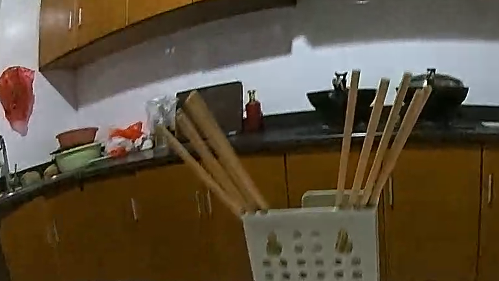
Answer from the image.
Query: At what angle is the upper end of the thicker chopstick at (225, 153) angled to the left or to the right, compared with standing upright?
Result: left by 28°
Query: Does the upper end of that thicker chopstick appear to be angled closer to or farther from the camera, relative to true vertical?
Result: closer
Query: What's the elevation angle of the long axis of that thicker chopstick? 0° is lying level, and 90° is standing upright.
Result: 60°
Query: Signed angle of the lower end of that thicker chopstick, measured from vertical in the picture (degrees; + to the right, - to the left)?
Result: 35
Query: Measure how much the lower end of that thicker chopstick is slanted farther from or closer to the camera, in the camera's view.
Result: farther by 17°
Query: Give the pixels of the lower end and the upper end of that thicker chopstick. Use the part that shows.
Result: (265, 210) and (186, 96)
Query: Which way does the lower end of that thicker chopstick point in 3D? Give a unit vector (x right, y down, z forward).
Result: x=0.53, y=0.80, z=0.29
